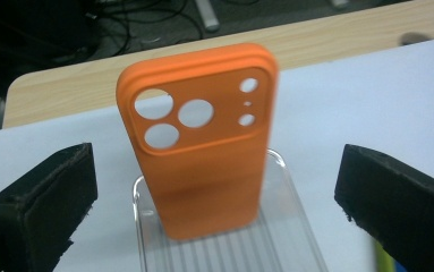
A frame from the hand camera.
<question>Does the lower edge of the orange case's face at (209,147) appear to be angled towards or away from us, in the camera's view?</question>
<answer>Away</answer>
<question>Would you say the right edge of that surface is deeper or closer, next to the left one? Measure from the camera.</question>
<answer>Deeper</answer>
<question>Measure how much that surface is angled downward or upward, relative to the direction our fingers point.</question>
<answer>Down by 25°</answer>
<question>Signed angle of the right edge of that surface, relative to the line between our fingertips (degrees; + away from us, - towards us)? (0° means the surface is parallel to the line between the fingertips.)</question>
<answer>10</answer>
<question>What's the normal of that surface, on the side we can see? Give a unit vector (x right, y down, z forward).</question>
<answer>x=0.24, y=0.67, z=-0.70</answer>
